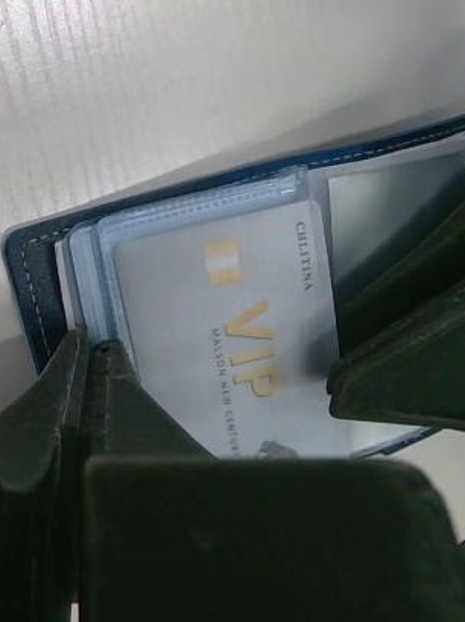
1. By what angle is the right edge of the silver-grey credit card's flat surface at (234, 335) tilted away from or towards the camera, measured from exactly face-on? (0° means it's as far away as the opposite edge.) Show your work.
Normal (right, down, forward): x=0.34, y=0.25, z=-0.90
Result: away from the camera by 21°
